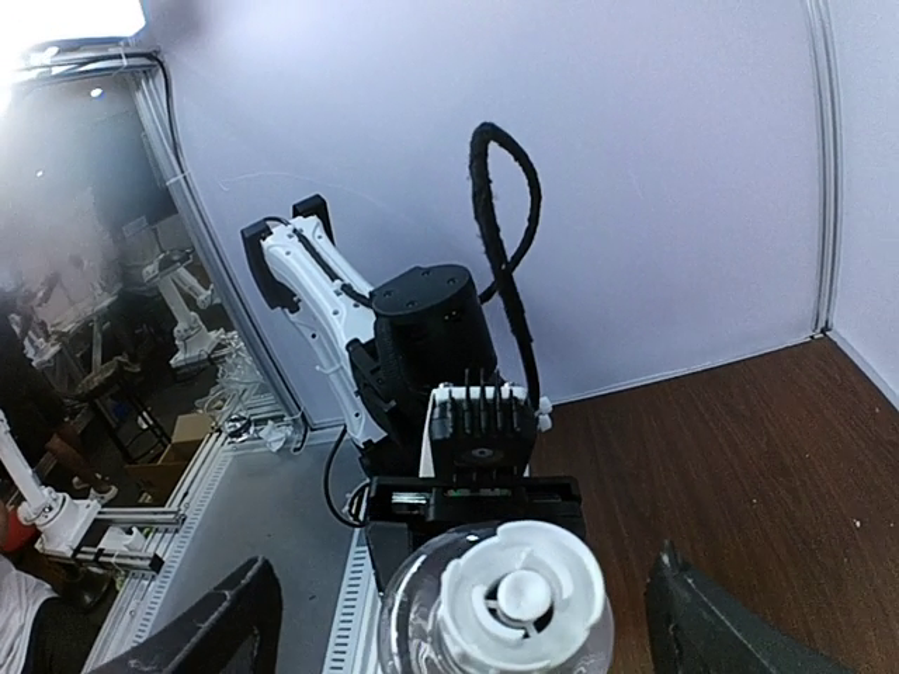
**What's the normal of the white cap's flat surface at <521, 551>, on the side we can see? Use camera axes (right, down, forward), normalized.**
x=-0.01, y=-0.56, z=-0.83

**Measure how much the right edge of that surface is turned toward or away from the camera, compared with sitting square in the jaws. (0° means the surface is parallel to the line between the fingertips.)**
1° away from the camera

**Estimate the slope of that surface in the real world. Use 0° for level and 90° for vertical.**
29°

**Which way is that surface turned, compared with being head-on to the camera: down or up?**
Up

